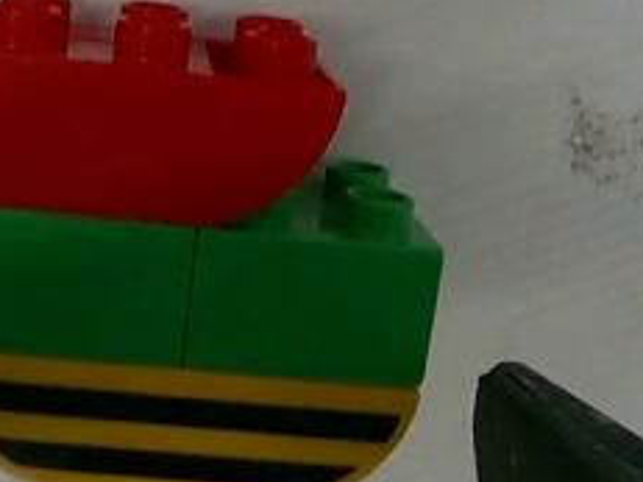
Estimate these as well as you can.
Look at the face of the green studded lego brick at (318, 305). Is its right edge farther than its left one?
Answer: Yes
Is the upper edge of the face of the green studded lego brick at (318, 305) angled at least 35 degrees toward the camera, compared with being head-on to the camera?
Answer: No
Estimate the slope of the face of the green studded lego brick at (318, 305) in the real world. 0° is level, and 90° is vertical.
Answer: 2 degrees
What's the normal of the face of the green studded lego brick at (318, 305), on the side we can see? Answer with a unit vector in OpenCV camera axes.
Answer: [0.16, 0.26, -0.95]
